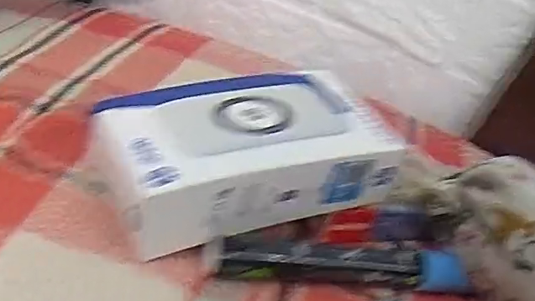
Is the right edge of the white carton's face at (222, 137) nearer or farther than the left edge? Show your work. Normal (right, down, forward): x=0.18, y=-0.81, z=-0.56
Result: Farther
